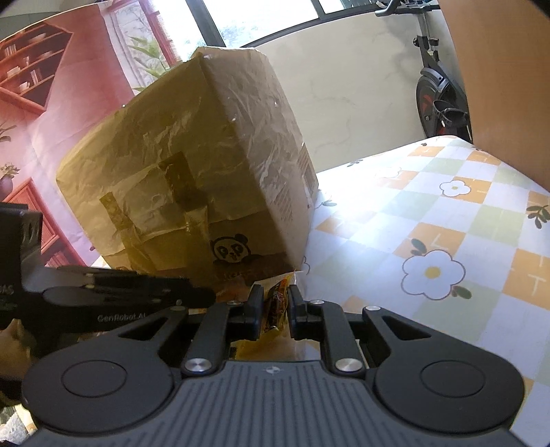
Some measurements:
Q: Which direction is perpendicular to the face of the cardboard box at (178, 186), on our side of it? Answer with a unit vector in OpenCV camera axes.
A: (-0.21, 0.55, -0.81)
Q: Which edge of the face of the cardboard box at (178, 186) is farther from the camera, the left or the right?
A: Left
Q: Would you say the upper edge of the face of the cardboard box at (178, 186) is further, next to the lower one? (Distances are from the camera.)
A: Nope
